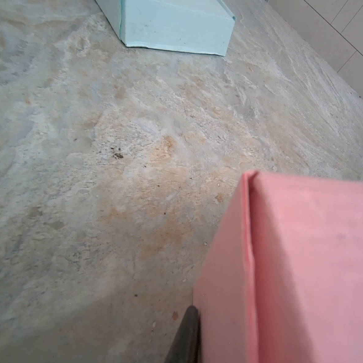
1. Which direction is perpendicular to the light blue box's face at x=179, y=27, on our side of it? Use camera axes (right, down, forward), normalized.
(0.51, 0.71, -0.49)
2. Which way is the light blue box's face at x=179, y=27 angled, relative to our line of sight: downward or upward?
down
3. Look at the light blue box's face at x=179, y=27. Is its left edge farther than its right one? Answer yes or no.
no
